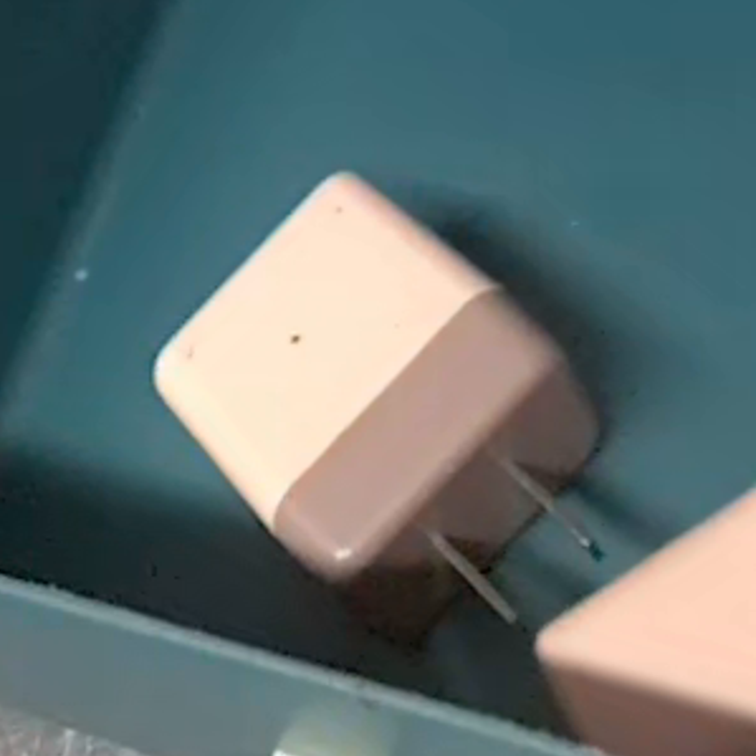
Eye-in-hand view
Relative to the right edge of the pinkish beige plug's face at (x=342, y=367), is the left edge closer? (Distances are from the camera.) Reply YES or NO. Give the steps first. Normal (right, down, forward): [-0.35, -0.45, -0.82]
Result: NO
